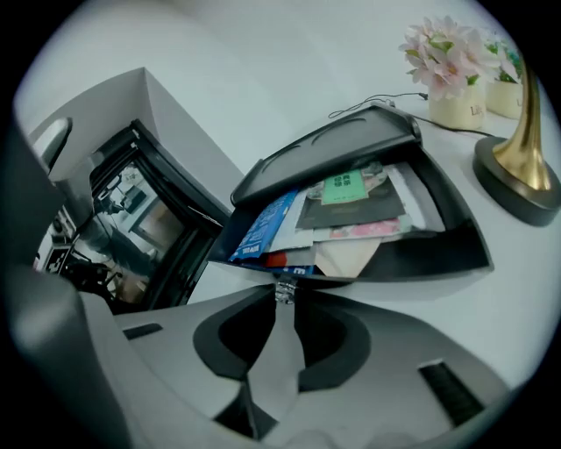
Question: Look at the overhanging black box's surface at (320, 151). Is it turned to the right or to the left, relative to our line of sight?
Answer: Left

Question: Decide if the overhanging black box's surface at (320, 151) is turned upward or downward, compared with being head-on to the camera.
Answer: Up

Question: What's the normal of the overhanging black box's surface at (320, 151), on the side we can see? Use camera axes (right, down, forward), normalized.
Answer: x=-0.58, y=-0.58, z=-0.57

